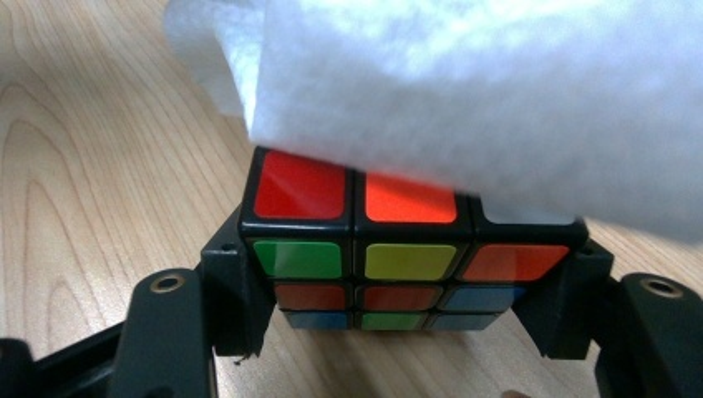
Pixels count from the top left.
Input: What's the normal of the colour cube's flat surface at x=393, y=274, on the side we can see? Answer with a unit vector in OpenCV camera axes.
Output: x=-0.01, y=0.78, z=-0.63
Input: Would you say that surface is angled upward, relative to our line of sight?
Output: no
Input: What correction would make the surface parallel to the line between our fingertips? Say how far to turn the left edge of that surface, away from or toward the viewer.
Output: turn it 1 degree toward the viewer
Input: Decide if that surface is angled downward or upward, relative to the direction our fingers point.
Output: downward
